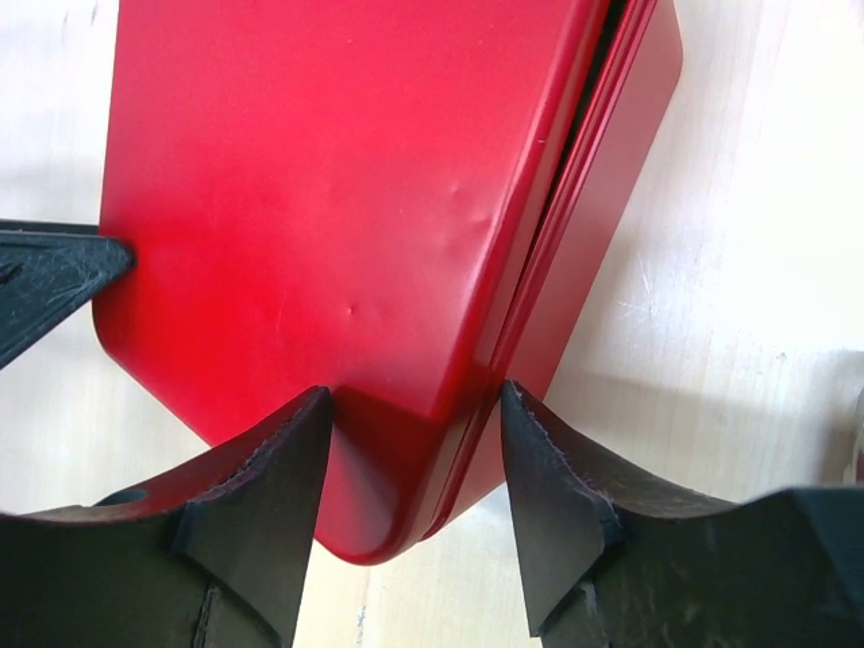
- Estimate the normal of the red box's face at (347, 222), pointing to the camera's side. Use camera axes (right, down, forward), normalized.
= (-0.55, 0.03, -0.83)
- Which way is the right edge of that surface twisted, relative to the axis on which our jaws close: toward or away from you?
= toward me
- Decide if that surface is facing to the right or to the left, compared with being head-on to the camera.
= to the left
